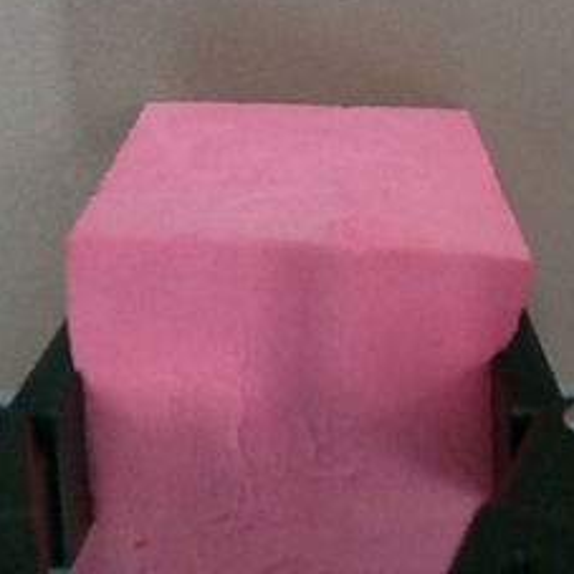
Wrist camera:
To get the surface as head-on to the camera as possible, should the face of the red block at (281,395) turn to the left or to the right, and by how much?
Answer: Turn it right by 2°
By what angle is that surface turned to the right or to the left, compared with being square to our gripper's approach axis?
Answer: Right by 2°
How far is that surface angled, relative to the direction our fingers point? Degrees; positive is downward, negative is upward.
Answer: 1
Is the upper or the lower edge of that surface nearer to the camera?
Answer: Upper
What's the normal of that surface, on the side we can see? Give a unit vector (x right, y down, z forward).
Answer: x=-0.03, y=0.43, z=-0.90
